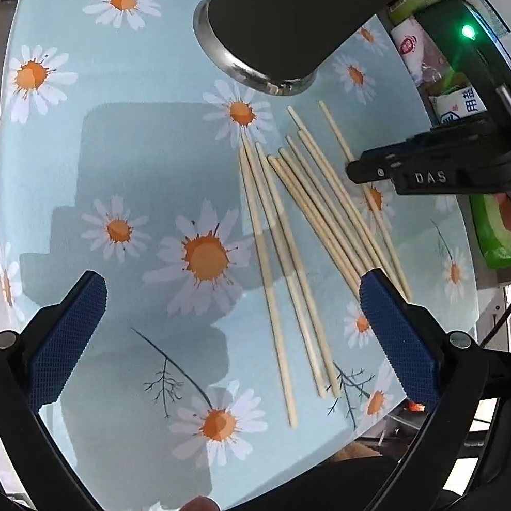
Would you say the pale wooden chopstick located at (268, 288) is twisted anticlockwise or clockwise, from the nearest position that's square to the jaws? Anticlockwise.
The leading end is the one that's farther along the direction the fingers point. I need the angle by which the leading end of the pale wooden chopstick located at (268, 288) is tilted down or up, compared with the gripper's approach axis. Up by 59°.
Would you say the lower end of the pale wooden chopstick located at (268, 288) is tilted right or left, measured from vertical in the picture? Right.
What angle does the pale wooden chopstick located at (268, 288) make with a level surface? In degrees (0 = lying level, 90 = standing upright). 1°.
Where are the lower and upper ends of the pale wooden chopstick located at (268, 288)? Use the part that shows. (294, 427) and (241, 146)
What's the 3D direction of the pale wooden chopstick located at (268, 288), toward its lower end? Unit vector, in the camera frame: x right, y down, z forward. (0.19, 0.98, -0.04)
